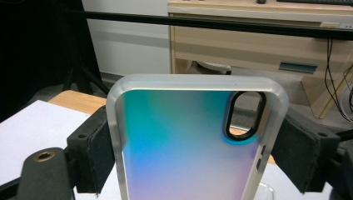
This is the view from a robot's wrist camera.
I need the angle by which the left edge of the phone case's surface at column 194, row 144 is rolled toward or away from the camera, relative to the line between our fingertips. 3° toward
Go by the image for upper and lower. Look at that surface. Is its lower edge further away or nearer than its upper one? Further away
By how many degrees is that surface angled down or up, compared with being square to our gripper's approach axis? 8° down
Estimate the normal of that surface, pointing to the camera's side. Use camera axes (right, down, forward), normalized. [0.06, 0.44, -0.90]
